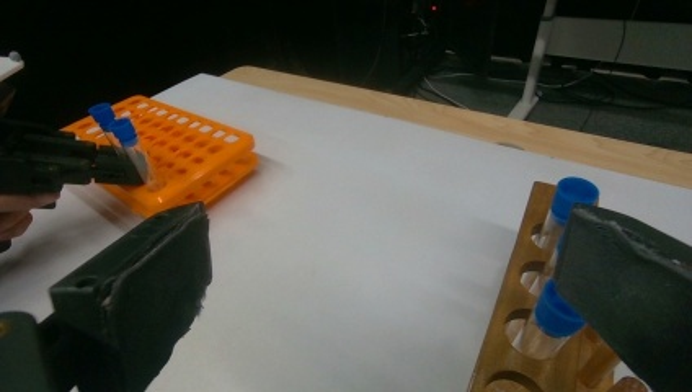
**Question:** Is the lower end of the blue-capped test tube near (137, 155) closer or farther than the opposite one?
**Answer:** farther

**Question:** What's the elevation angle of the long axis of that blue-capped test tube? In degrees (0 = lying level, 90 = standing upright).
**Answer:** 79 degrees

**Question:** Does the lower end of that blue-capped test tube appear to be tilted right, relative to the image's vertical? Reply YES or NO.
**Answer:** YES

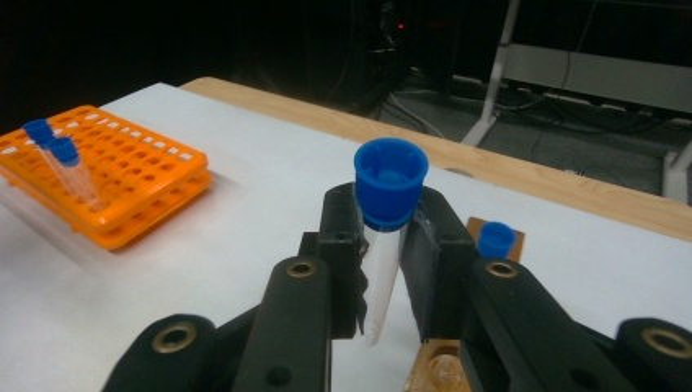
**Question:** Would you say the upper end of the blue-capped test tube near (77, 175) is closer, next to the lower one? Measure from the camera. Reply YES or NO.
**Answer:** YES

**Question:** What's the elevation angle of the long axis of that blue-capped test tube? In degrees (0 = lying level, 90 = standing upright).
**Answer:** 77 degrees

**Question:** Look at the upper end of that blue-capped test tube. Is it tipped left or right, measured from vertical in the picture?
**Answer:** left

